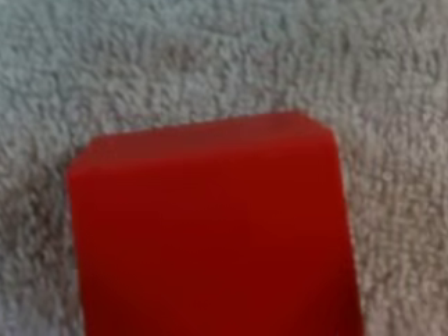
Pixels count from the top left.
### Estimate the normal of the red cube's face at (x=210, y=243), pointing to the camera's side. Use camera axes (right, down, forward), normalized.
x=0.05, y=0.15, z=-0.99

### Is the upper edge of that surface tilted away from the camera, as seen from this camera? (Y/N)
N

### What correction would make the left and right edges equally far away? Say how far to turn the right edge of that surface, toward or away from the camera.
Turn it toward the camera by 2°

